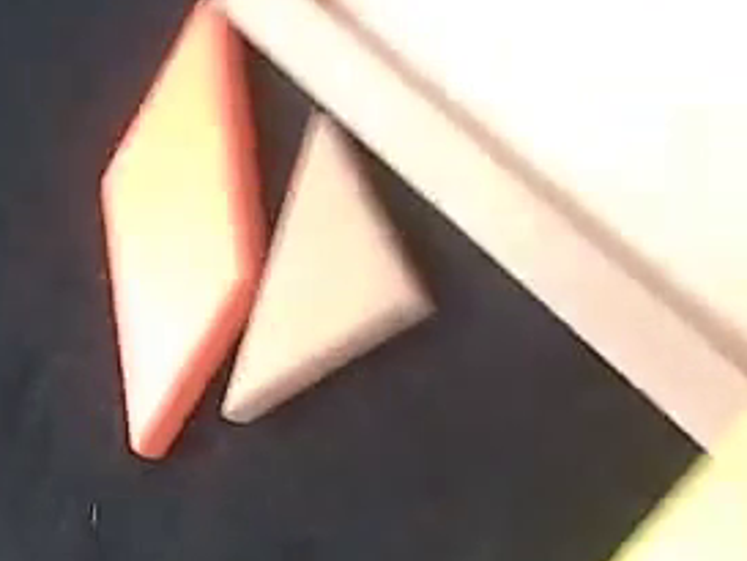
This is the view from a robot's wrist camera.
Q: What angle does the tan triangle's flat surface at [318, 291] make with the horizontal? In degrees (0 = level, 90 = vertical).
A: 3 degrees
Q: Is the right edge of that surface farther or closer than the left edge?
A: closer
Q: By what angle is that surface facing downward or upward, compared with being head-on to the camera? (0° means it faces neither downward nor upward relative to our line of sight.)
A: 12 degrees upward
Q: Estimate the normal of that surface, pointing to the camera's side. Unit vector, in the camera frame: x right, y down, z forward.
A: [-0.39, -0.20, -0.90]
